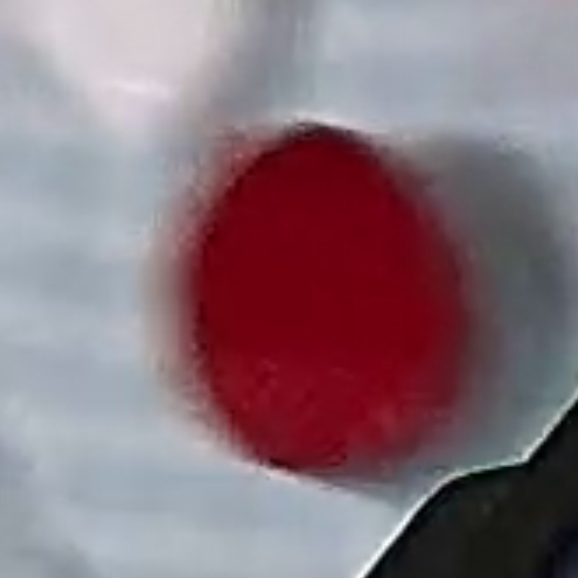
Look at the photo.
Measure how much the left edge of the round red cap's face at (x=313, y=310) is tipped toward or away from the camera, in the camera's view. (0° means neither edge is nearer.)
31° away
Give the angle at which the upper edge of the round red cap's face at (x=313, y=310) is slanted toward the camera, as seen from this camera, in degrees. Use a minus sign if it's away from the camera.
-8
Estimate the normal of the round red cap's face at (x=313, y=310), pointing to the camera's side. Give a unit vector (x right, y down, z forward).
x=-0.51, y=-0.14, z=-0.85
